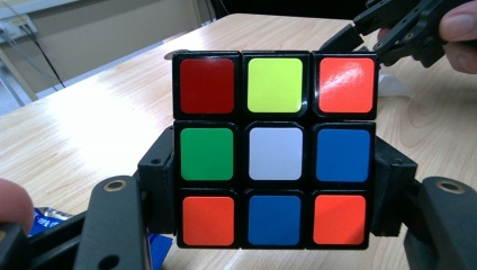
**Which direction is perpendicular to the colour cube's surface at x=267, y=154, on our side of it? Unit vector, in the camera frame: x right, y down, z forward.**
[-0.03, 0.06, -1.00]

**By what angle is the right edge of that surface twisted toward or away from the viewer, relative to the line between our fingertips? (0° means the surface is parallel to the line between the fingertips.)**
2 degrees toward the viewer

